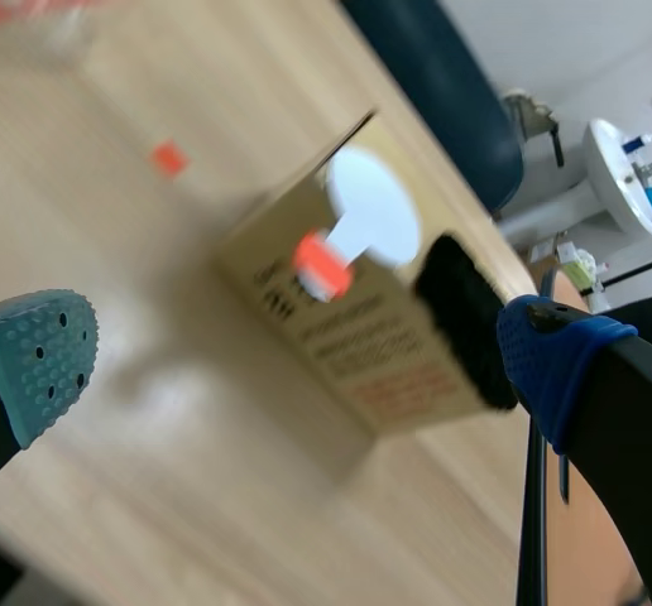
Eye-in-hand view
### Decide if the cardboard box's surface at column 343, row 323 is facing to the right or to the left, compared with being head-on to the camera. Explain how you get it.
Normal (right, down, forward): x=-0.41, y=0.60, z=-0.68
Result: Left

